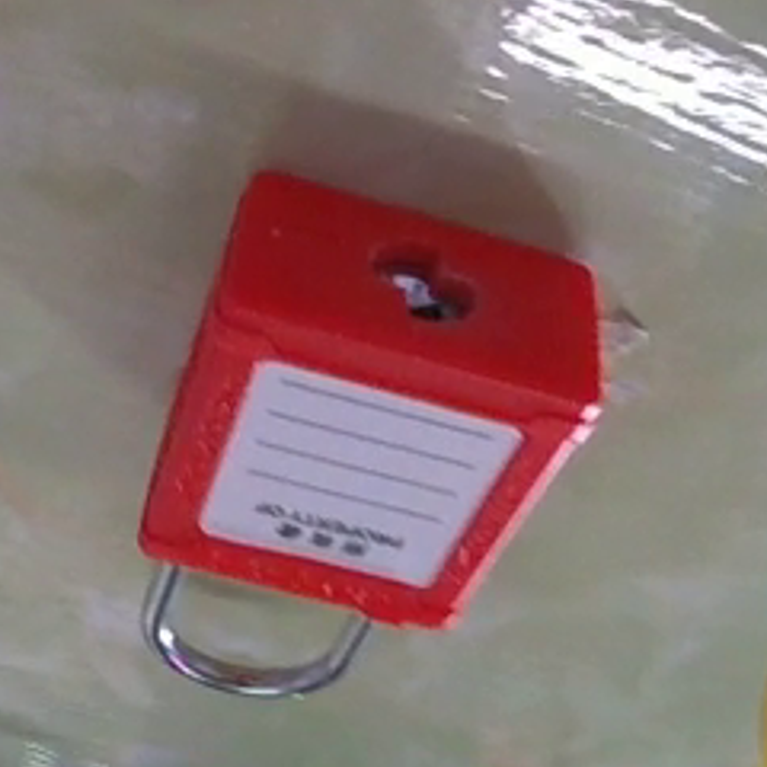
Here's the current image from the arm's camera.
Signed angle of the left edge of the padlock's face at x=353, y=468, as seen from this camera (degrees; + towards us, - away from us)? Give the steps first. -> Normal (right, down, forward): [-0.06, 0.74, -0.67]
Result: -7
